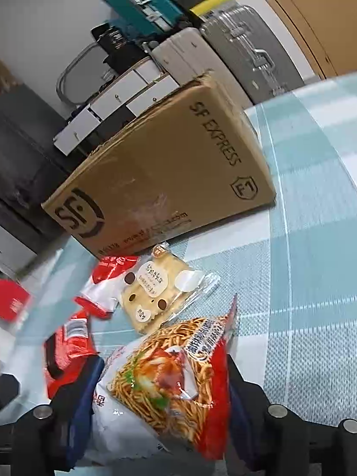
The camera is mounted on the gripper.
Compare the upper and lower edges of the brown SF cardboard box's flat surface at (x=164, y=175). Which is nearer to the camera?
The upper edge.
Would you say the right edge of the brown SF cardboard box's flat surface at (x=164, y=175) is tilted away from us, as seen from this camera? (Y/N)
N
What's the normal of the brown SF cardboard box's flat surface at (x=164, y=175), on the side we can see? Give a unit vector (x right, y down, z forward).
x=-0.18, y=0.66, z=-0.73
